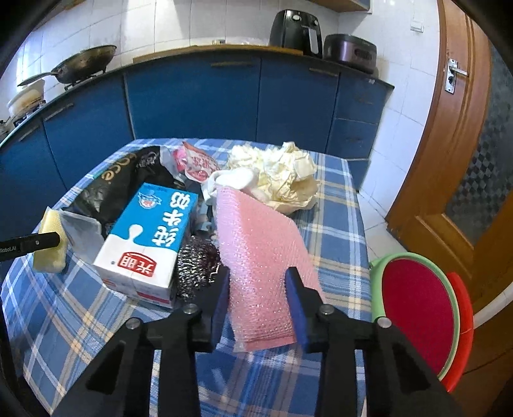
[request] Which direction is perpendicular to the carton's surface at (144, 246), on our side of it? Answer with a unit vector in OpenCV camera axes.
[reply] [0.31, -0.77, -0.56]
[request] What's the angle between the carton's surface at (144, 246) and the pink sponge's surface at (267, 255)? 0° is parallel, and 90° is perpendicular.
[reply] 17°
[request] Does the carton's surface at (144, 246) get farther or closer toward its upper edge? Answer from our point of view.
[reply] Farther
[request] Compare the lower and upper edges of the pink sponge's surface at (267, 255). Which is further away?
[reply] The upper edge
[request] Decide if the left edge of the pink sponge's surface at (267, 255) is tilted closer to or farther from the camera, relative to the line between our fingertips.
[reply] Closer to the camera
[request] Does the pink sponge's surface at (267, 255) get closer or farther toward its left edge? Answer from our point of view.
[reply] Closer
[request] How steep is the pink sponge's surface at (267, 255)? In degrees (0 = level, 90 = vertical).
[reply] 33°
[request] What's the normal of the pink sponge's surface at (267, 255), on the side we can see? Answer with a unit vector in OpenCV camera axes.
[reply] [0.57, -0.64, -0.51]
